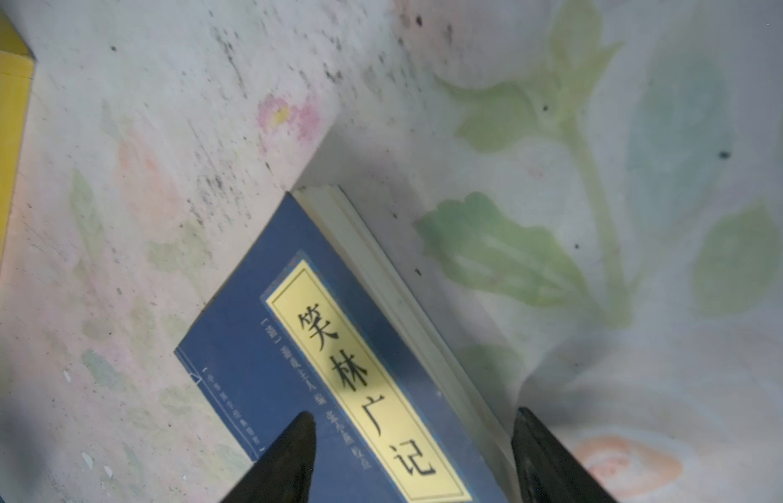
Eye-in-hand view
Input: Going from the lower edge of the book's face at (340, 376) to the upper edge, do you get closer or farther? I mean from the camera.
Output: closer
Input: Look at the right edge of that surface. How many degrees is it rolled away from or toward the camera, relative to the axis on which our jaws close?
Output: toward by 22 deg
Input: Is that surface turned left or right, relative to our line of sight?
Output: left
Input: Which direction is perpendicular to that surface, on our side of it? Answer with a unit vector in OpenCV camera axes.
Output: x=-0.42, y=0.23, z=-0.88
